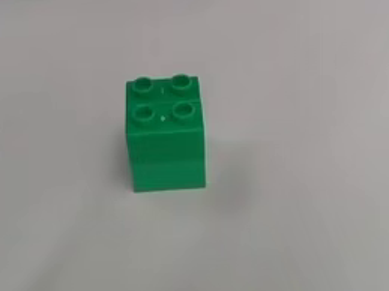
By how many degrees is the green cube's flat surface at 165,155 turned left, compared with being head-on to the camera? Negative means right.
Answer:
-3
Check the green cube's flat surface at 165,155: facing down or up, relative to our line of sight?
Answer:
down
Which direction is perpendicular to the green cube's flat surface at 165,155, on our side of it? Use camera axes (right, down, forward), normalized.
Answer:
x=0.07, y=0.73, z=-0.68
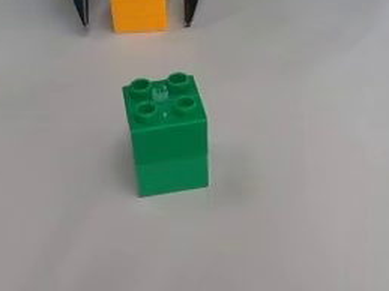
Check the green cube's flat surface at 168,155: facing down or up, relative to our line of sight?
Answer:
down
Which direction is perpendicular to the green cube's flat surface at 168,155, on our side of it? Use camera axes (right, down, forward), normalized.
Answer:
x=0.19, y=0.62, z=-0.76
